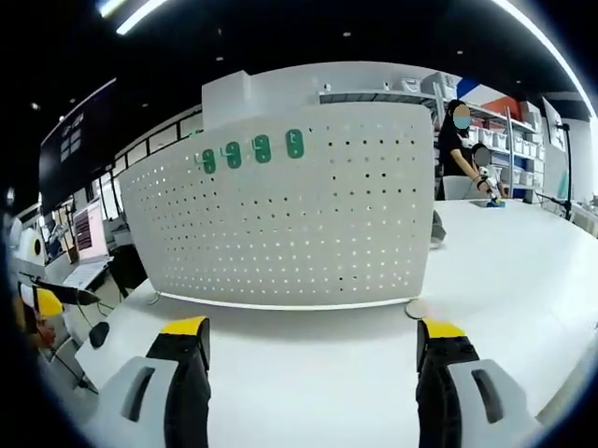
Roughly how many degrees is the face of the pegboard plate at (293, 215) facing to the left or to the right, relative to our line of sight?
left by 11°
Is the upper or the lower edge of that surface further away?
lower
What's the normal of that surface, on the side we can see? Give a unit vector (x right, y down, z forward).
[-0.15, 0.33, -0.93]
